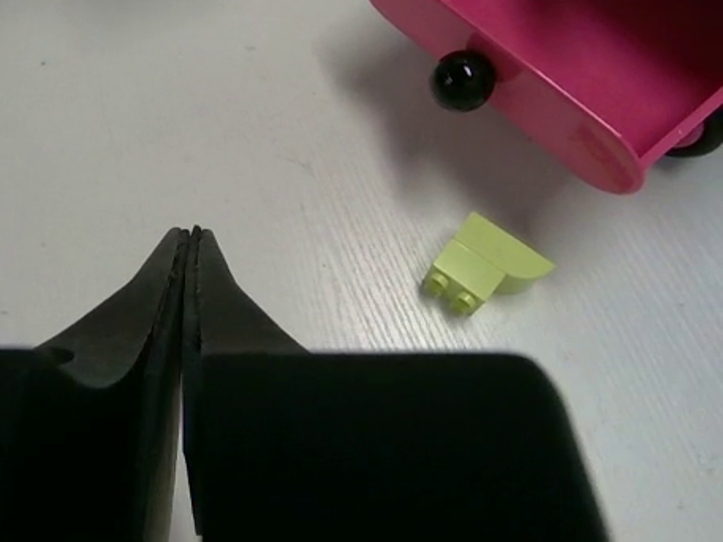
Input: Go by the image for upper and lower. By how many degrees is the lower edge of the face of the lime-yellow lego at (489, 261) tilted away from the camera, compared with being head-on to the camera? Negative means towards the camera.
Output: -18
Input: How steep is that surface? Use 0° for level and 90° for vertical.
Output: 1 degree
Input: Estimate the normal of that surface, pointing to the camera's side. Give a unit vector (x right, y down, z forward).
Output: x=0.06, y=-0.29, z=-0.96
